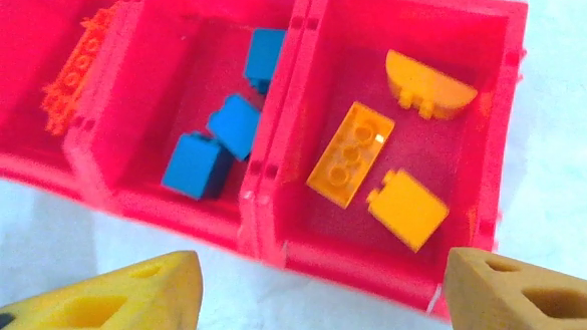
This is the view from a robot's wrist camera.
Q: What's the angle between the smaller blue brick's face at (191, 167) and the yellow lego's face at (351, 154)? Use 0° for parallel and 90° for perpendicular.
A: 1°
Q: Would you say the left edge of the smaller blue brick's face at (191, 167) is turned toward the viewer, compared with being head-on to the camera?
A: no
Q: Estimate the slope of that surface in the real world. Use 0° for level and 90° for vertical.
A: 1°
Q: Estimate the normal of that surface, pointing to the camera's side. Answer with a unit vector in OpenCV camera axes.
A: (-0.23, -0.14, -0.96)
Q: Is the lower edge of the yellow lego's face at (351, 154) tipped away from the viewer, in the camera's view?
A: no
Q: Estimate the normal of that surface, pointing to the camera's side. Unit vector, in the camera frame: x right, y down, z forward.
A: (-0.24, -0.14, -0.96)
